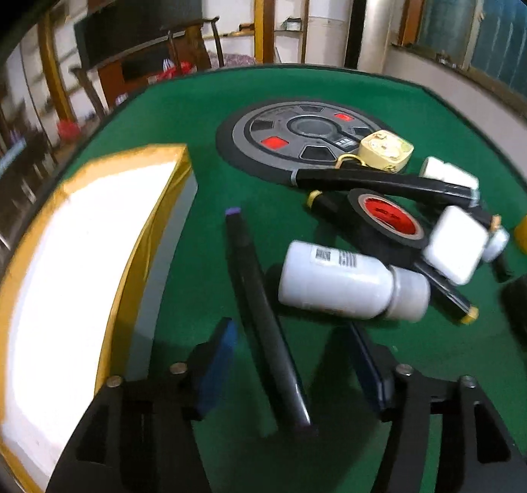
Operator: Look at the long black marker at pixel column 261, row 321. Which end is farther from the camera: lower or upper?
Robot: The upper end
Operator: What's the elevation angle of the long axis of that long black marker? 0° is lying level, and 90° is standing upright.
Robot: 0°
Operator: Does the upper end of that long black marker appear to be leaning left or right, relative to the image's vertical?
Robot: Left
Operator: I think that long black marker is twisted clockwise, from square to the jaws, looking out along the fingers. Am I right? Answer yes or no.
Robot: No
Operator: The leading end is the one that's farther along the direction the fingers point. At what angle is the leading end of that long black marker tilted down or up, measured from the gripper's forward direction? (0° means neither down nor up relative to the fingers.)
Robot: Up by 45°
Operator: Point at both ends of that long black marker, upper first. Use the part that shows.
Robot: column 232, row 208 and column 298, row 431
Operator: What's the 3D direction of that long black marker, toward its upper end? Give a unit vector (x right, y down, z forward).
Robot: [-0.25, -0.79, 0.55]
